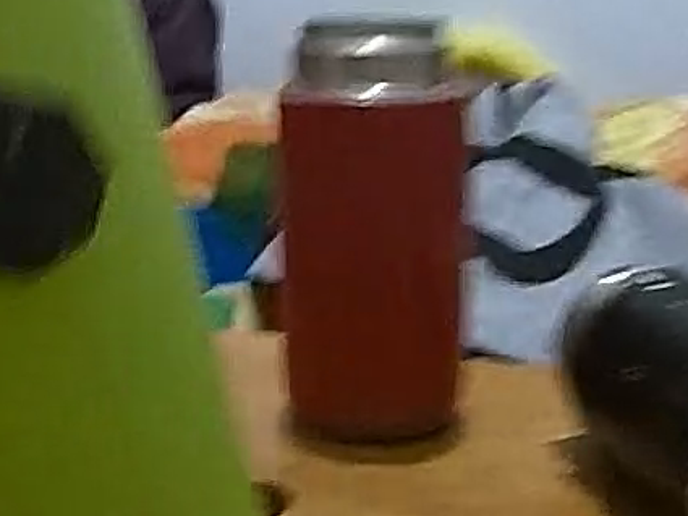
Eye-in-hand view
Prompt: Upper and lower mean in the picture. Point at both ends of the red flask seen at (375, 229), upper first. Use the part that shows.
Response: (366, 19) and (377, 440)

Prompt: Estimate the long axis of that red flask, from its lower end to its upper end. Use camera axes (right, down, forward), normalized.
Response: (-0.03, -0.97, -0.26)

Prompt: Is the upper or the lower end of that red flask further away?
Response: The lower end

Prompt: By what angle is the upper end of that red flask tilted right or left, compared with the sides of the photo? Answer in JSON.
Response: {"direction": "left", "degrees": 2}

